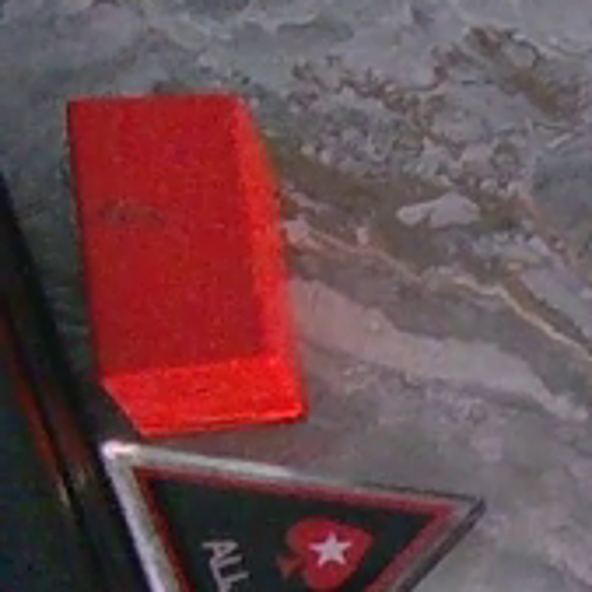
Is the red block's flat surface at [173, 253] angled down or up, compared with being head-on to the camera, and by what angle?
28 deg up

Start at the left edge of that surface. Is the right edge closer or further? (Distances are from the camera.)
closer

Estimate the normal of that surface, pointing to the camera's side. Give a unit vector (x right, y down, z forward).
[-0.15, -0.44, -0.88]

